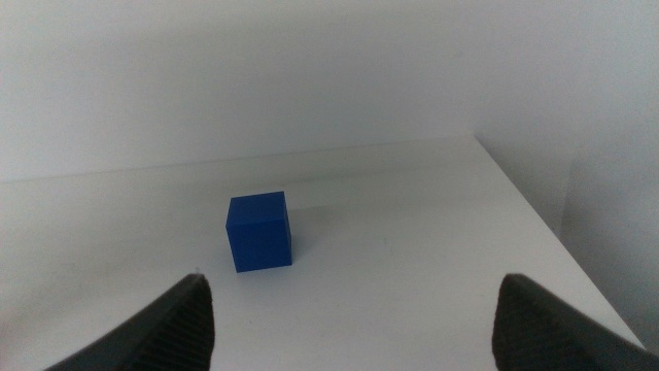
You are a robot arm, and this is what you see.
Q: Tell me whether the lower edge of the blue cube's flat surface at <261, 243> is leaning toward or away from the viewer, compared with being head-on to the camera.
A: away
